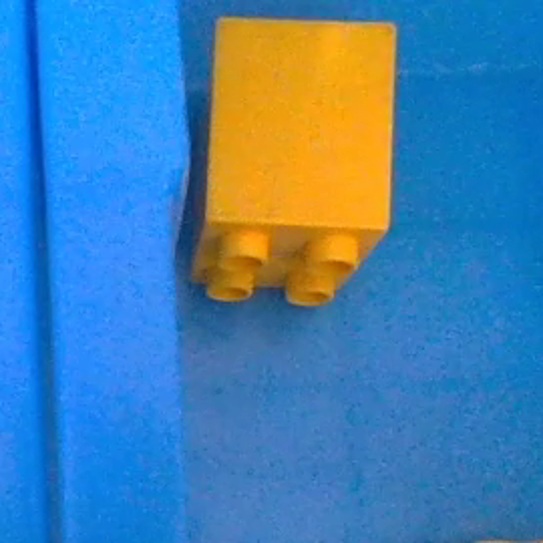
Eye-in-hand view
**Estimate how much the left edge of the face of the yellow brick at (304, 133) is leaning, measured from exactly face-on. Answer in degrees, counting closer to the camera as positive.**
14

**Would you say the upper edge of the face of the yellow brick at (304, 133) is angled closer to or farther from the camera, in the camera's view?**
farther

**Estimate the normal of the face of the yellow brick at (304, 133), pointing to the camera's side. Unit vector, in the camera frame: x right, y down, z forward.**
x=0.19, y=-0.30, z=-0.93

